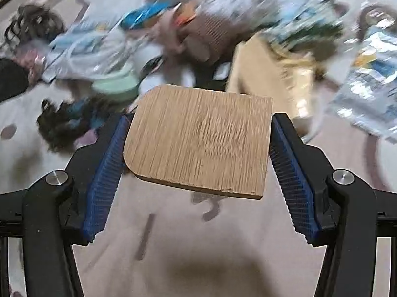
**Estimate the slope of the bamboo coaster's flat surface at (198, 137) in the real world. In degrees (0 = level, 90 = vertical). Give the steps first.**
Normal (right, down, forward): [-0.09, -0.40, -0.91]
Up: [-0.21, -0.51, -0.83]
Result: 11 deg

